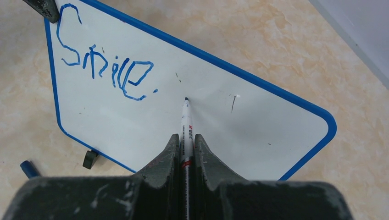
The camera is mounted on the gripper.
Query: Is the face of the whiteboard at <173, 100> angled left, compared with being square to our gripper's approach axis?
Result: yes
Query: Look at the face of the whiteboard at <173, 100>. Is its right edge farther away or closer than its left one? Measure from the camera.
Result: closer
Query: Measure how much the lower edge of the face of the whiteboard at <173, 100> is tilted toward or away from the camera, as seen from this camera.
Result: 30 deg away
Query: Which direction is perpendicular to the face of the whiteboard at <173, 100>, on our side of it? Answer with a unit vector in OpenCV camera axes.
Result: x=-0.30, y=0.50, z=-0.81
